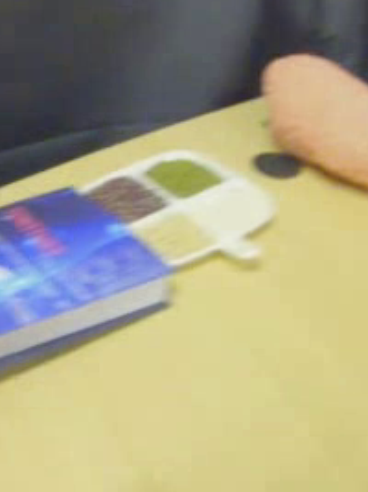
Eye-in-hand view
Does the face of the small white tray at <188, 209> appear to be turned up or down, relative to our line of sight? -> Up.
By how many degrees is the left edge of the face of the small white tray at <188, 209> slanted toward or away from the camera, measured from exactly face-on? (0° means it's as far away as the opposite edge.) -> 0°.
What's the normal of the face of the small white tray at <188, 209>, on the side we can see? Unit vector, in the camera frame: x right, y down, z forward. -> [0.01, -0.78, -0.63]
